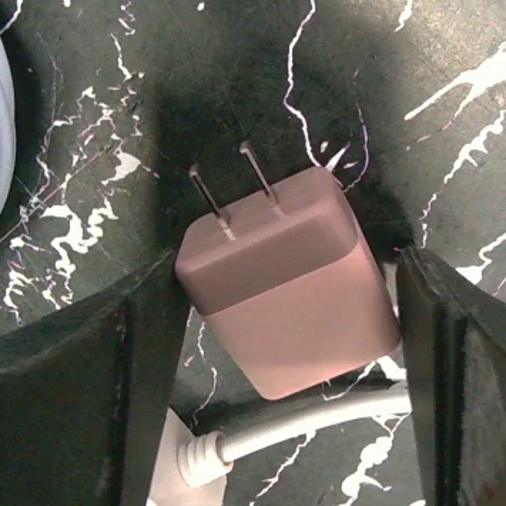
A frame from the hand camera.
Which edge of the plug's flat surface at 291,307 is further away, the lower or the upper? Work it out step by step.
Normal (right, down, forward): (-0.08, 0.51, -0.86)
Result: the lower edge
